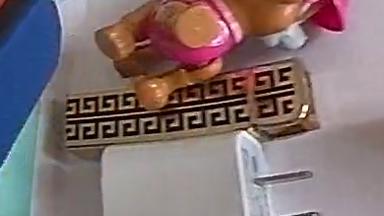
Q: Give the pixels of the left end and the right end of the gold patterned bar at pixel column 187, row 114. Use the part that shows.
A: column 60, row 131 and column 313, row 88
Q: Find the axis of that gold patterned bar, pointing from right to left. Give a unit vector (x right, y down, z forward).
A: (-0.92, 0.19, 0.34)
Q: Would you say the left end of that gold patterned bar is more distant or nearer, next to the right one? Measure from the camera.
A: More distant.
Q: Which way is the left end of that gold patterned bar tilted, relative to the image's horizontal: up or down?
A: Down.
